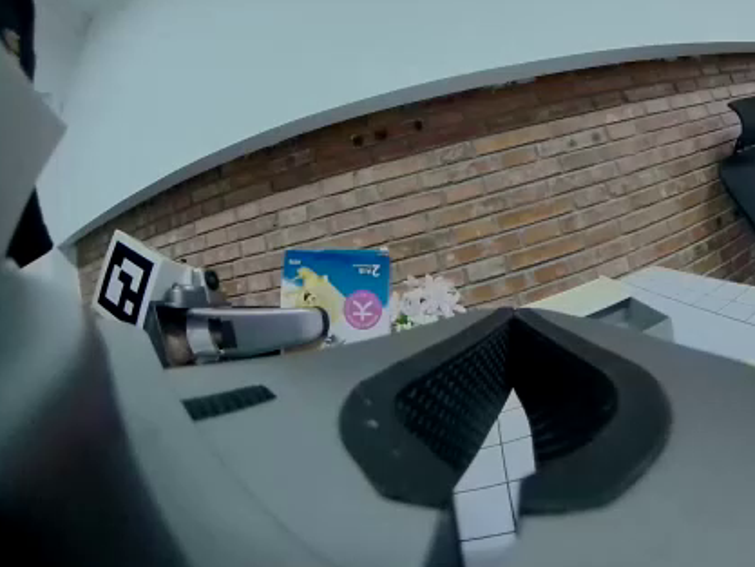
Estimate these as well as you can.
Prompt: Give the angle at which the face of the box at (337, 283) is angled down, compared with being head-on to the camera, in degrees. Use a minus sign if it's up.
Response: -4

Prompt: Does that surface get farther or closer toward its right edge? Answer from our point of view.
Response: Closer

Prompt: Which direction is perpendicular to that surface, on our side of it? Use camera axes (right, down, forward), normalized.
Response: (-0.16, -0.07, -0.99)

